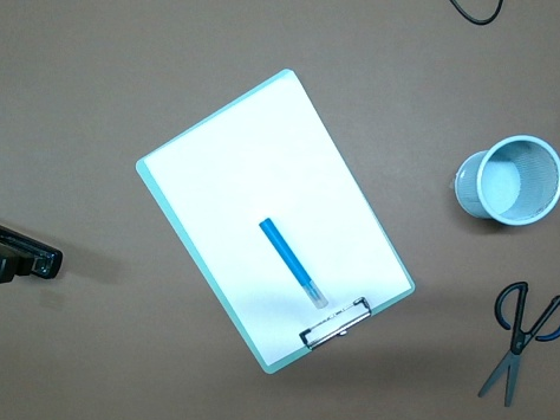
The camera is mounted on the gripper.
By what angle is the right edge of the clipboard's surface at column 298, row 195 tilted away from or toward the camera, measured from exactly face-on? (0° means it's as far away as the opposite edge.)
6° toward the camera
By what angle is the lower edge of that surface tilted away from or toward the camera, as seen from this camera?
3° toward the camera
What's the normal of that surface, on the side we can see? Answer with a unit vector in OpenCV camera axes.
x=-0.14, y=-0.03, z=-0.99
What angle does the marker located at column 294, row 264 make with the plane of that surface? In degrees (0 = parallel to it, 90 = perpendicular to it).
5°
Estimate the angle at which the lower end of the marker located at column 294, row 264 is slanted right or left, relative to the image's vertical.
35° right
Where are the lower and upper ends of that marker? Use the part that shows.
column 324, row 307 and column 263, row 220
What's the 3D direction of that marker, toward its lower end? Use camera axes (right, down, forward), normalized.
x=0.57, y=0.82, z=-0.01
